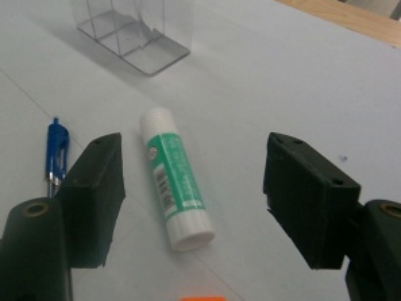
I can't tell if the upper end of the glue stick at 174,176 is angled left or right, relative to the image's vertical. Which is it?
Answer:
Left.
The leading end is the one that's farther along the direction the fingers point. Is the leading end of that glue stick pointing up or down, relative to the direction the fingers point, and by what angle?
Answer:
34 deg up.
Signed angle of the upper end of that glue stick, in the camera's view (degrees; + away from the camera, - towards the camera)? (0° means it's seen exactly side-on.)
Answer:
31
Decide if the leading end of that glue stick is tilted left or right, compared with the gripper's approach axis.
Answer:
Left.
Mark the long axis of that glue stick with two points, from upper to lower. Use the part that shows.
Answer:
154,108 and 195,248
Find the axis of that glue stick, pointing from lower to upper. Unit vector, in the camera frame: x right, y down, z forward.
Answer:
[-0.30, -0.79, 0.53]
